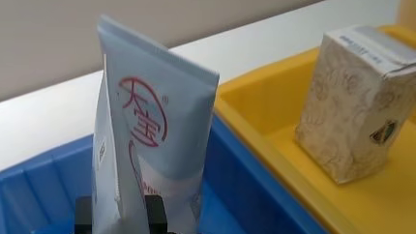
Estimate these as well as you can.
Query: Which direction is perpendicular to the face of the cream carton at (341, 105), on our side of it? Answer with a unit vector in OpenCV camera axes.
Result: x=-0.91, y=0.22, z=-0.36
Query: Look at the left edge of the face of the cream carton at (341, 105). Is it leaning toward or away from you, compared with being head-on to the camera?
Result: Away.
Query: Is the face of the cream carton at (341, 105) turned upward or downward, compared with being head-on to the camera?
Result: Down.
